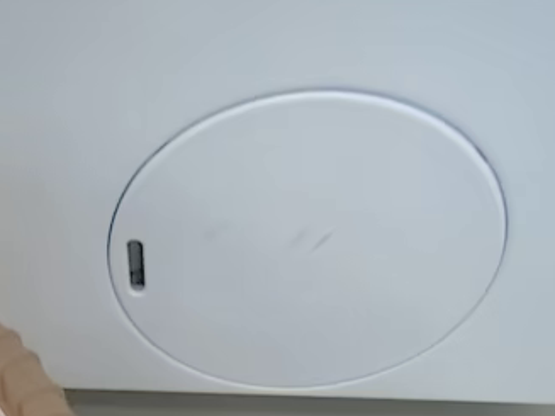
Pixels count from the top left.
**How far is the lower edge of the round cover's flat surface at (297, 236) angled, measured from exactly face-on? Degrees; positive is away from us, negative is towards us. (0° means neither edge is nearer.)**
45

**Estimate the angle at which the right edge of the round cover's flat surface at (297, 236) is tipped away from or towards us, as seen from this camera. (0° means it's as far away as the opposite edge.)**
Away by 1°.

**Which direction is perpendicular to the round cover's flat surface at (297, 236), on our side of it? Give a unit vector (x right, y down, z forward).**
[0.00, 0.69, -0.72]

